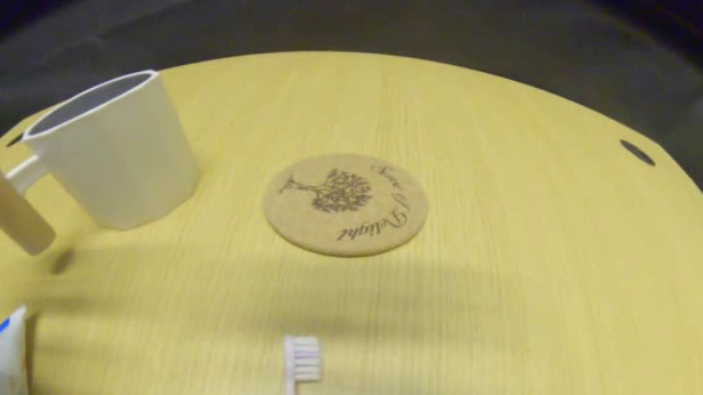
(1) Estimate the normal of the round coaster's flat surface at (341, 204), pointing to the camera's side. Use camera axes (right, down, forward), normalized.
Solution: x=0.03, y=-0.72, z=-0.69
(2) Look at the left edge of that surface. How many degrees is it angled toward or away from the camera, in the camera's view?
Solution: Toward by 1 degree.
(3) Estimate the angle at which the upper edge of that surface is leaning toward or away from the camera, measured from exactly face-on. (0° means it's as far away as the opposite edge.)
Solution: Away by 45 degrees.
